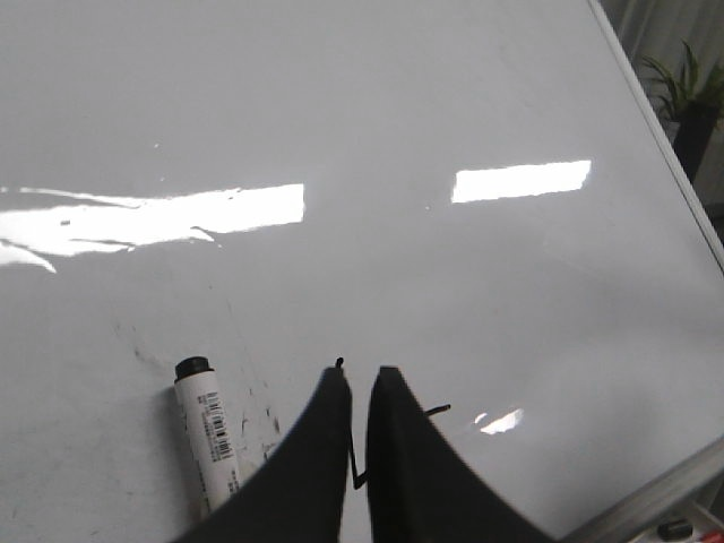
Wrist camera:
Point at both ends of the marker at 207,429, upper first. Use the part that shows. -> 186,359 and 228,504
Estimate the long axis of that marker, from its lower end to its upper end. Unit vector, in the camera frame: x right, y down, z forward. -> [-0.34, -0.92, 0.17]
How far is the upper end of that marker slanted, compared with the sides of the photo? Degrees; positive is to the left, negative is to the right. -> 16
